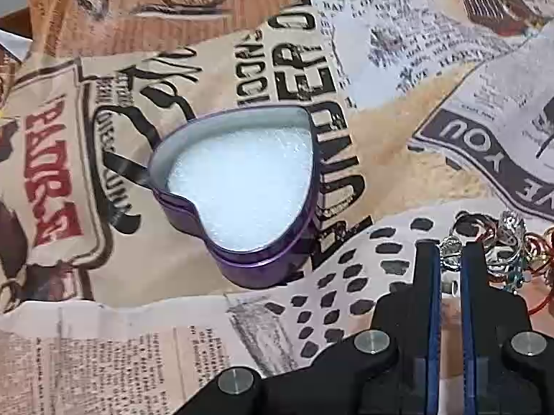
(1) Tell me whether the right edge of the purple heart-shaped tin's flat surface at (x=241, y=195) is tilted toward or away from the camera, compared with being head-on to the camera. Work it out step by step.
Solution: Normal (right, down, forward): [-0.24, -0.56, -0.80]
Result: Toward the camera
